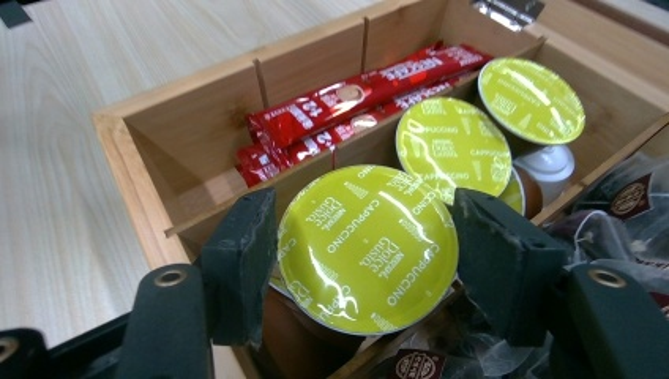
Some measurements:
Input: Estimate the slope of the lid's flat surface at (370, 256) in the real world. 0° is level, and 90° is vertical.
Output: 11°
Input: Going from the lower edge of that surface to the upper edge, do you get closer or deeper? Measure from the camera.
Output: deeper
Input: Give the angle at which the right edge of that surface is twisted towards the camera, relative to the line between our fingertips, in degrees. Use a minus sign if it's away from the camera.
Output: 5
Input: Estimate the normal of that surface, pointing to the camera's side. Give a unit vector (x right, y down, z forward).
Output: x=-0.08, y=-0.39, z=-0.92
